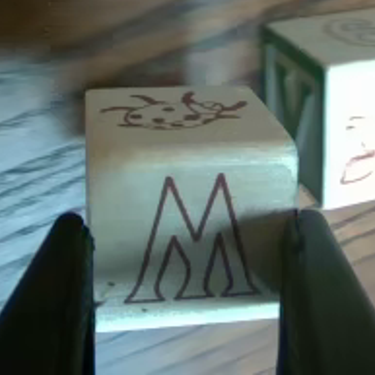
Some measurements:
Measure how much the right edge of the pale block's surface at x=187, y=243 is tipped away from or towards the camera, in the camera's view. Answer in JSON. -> {"direction": "away", "degrees": 9}
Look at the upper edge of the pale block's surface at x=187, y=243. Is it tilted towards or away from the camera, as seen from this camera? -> towards
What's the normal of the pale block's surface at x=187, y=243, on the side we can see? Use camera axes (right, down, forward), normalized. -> (0.13, 0.41, -0.90)
